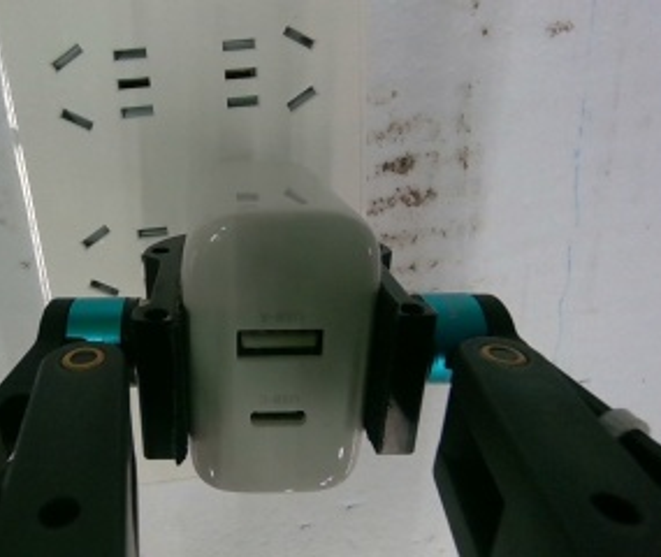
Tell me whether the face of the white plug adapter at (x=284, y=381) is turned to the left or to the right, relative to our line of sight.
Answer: right
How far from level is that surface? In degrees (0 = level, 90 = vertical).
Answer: 3°
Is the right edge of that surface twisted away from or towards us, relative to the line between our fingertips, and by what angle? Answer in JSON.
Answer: {"direction": "away", "degrees": 2}
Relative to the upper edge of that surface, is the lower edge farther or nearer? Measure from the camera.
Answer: farther
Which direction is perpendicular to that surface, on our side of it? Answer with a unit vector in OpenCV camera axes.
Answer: (0.25, 0.30, -0.92)
